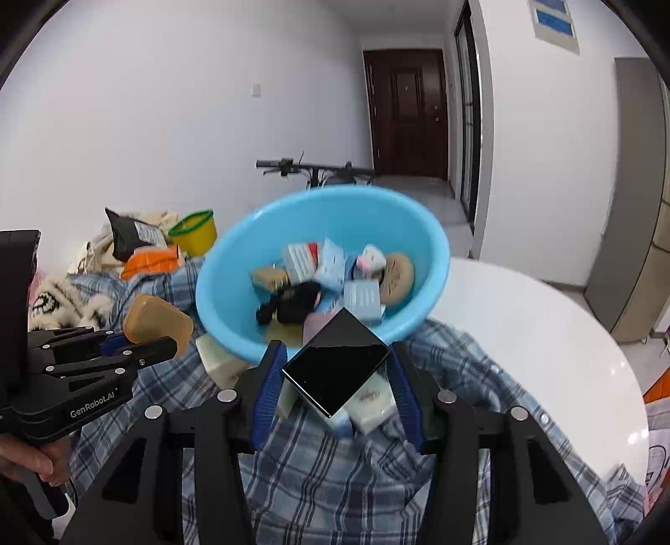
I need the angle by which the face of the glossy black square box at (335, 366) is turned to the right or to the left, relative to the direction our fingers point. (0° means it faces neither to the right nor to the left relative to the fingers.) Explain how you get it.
Normal (right, down, forward): (-0.01, -0.49, -0.87)
Fingers: (-0.01, -0.22, 0.97)
Result: To the left by 1 deg
